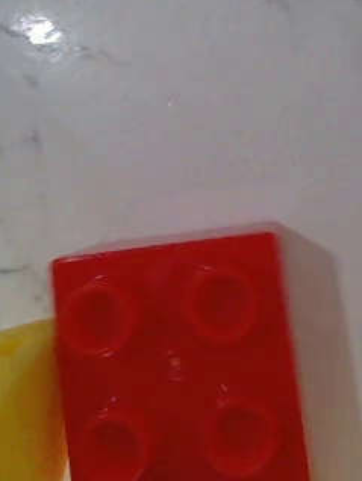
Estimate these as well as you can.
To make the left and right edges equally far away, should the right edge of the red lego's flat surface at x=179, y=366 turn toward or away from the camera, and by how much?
turn it 4 deg away from the camera
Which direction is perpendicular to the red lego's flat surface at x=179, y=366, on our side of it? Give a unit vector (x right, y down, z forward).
x=-0.07, y=0.01, z=-1.00
